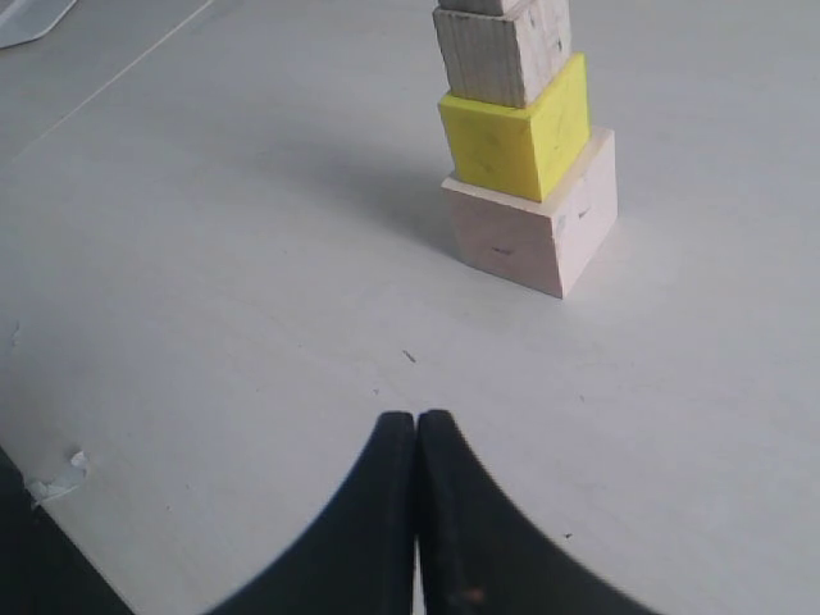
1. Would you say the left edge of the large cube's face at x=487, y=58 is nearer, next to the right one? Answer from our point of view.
no
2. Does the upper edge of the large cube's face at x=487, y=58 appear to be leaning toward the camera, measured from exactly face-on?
yes
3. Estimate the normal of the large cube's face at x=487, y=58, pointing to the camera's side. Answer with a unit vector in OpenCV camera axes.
[-0.55, 0.72, -0.42]
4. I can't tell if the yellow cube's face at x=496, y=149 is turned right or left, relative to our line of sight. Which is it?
left
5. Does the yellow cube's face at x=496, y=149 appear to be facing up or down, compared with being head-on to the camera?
down
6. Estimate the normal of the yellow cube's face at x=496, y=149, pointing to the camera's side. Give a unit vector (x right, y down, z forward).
[-0.57, 0.72, -0.40]
